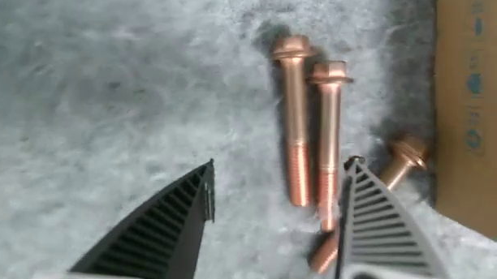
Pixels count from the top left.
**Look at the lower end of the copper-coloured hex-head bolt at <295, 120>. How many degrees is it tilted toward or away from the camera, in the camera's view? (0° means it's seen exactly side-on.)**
Away by 7°

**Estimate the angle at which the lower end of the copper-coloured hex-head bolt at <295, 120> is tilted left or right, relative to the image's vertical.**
Right by 4°

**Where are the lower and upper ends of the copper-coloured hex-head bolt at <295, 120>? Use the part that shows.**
<301, 205> and <290, 36>

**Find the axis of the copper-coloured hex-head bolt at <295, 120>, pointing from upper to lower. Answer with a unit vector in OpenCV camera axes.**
(0.07, 0.98, 0.16)

